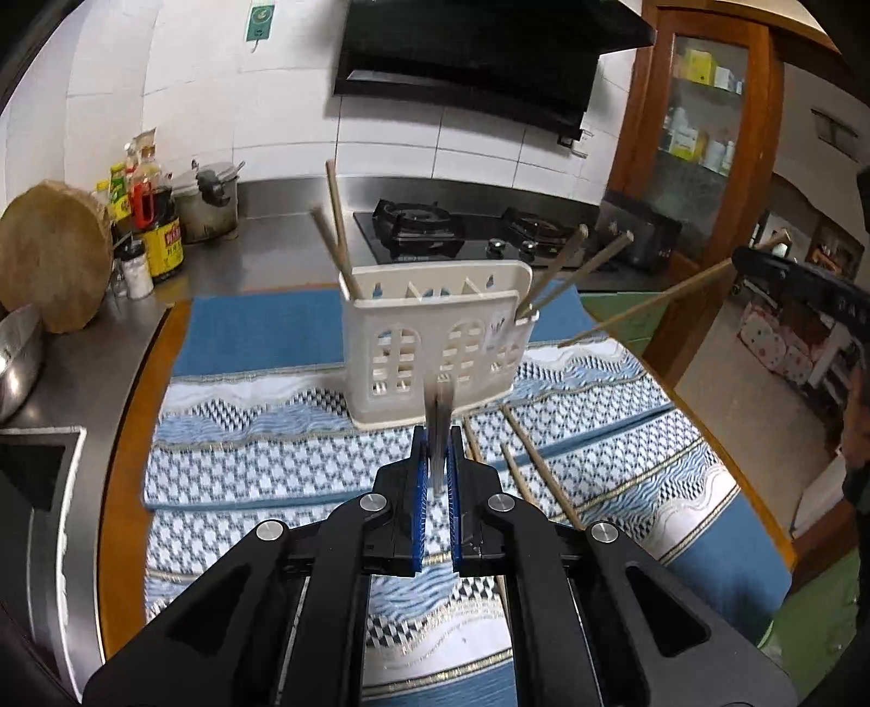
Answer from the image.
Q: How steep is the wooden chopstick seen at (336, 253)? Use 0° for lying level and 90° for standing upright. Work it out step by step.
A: Ends: lower (359, 299); upper (313, 207)
Axis, upper to lower (right, down, forward): (0.12, 0.44, 0.89)
Up: (0.15, -0.76, -0.64)
Result: 62 degrees
